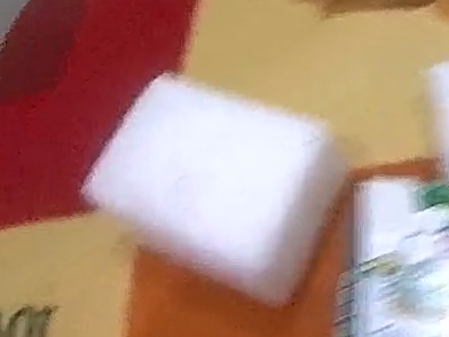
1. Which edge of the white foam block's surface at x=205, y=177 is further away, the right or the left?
the left edge
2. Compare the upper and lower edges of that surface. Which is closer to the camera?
the lower edge
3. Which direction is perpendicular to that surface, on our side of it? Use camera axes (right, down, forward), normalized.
x=-0.37, y=-0.55, z=-0.75
